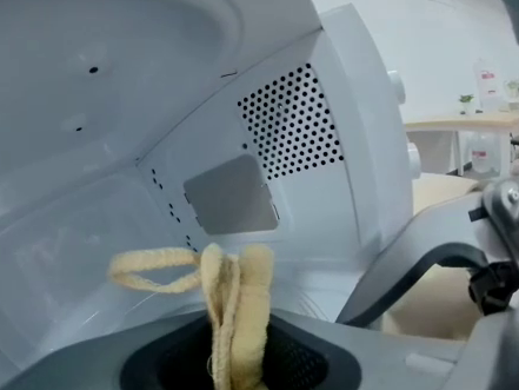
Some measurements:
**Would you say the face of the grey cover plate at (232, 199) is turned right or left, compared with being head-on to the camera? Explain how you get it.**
Normal (right, down, forward): (-0.45, 0.36, -0.82)
Result: Left

